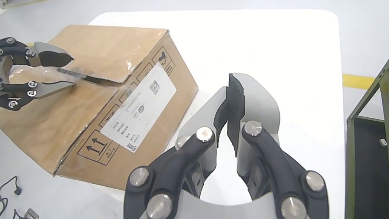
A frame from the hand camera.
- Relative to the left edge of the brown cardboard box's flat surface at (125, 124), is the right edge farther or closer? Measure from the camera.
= Farther.
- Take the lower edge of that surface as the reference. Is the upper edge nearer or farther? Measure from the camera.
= Nearer.
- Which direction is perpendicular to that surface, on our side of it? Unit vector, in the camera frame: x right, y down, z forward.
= [0.82, 0.24, -0.52]
